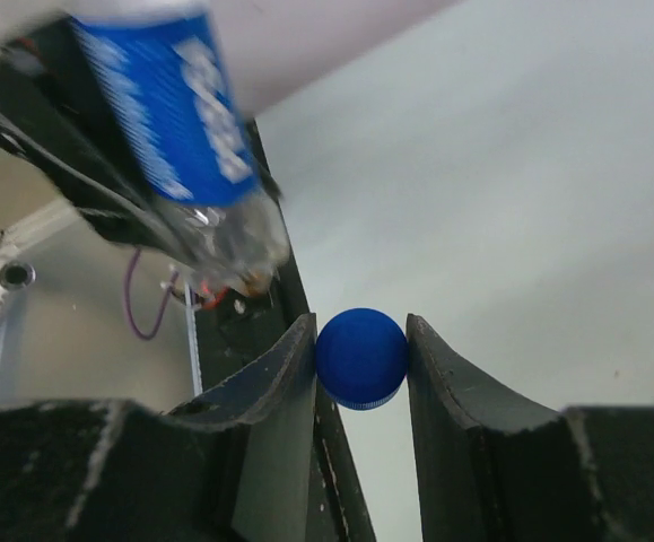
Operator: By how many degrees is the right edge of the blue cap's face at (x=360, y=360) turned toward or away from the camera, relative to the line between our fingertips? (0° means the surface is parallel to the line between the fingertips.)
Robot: 0 degrees
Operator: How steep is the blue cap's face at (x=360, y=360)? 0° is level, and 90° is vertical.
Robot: 22 degrees
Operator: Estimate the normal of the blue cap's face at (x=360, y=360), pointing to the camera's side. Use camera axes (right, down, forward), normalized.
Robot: (-0.09, -0.31, -0.95)
